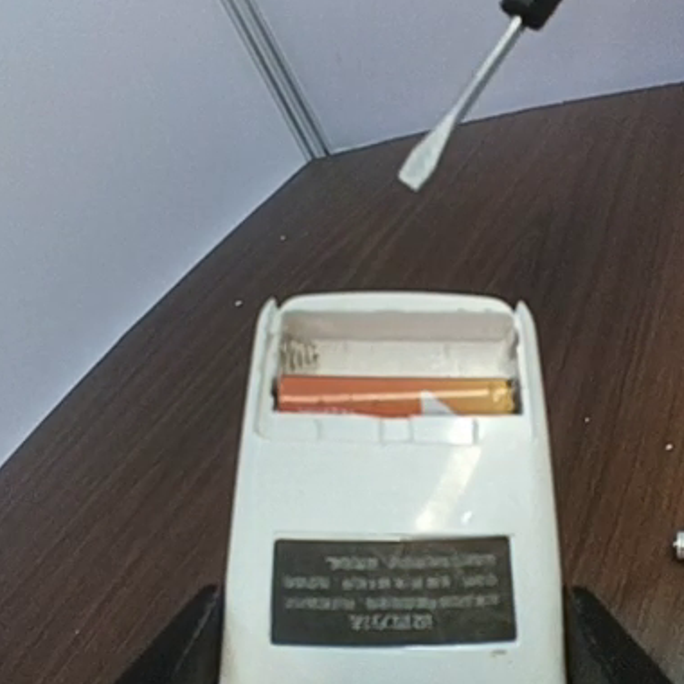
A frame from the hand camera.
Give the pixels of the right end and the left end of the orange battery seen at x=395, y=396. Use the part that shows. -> x=514, y=395 and x=277, y=394
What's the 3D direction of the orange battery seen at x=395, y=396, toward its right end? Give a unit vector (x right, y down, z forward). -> [1.00, 0.01, -0.07]
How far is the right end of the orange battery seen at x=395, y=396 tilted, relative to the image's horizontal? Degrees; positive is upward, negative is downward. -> 0
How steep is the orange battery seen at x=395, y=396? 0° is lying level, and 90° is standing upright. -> 25 degrees.
